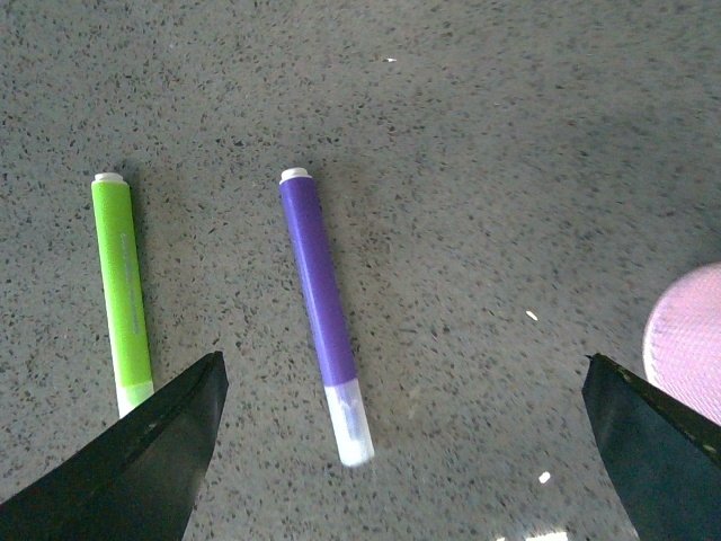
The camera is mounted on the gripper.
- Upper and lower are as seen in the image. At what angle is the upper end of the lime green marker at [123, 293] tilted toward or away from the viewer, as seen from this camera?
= 4° away.
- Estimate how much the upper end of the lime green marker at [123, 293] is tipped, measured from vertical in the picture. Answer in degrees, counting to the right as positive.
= -6
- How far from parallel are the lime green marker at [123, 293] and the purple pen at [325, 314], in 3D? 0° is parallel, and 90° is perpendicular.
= 5°.
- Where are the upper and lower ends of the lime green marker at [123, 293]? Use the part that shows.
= [110, 173] and [137, 413]
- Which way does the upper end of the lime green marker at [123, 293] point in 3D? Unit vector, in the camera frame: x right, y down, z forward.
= [-0.14, -0.99, 0.06]
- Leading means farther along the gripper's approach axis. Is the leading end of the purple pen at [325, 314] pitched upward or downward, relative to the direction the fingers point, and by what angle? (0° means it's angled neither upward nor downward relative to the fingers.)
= 59° up.
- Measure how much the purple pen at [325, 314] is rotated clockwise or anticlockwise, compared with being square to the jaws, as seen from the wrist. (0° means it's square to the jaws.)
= 16° anticlockwise.
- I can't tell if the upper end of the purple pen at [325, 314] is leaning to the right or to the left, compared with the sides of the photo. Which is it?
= Left.
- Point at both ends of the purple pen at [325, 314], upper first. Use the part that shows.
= [293, 168] and [358, 465]
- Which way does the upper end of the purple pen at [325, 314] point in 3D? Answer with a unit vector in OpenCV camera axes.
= [-0.22, -0.98, 0.03]
